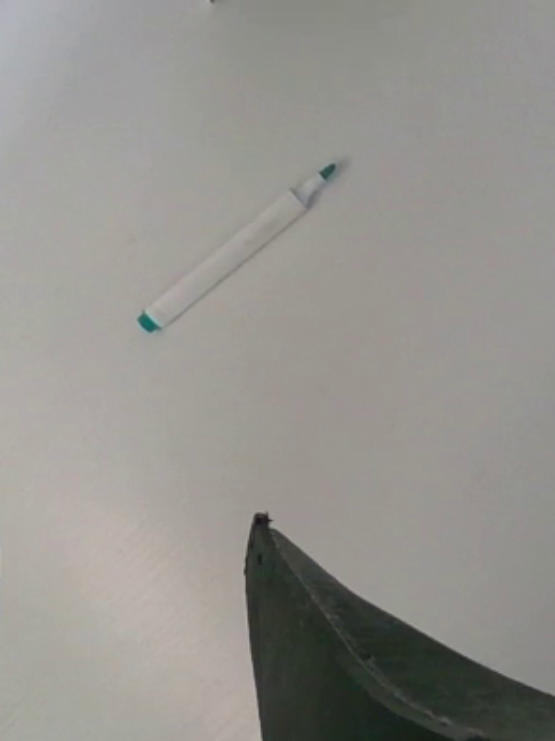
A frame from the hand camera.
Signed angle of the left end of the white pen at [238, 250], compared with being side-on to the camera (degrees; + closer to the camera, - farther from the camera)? -11
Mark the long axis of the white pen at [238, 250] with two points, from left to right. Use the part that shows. [145, 328] and [338, 166]
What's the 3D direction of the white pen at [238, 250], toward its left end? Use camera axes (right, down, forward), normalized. x=-0.78, y=0.58, z=0.23
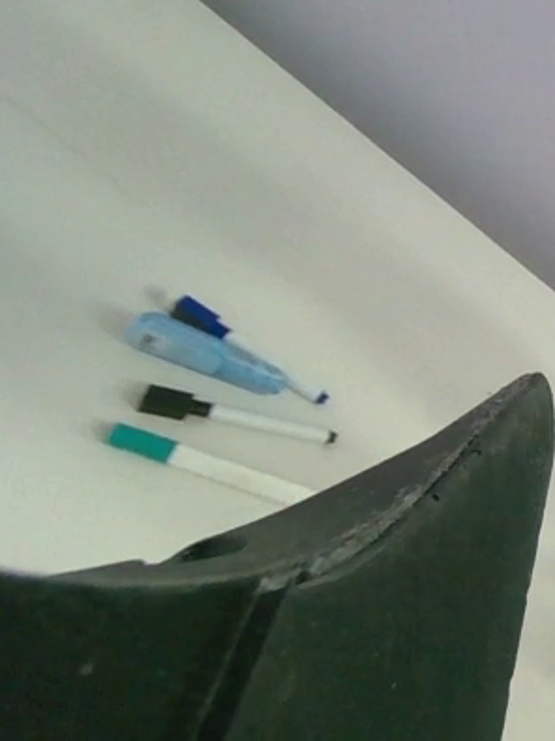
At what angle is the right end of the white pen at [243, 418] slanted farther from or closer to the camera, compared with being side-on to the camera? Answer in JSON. {"direction": "farther", "degrees": 11}
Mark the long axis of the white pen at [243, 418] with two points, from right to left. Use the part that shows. [336, 438] and [140, 396]
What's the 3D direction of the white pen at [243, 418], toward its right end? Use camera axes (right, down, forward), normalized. x=0.93, y=0.29, z=0.21
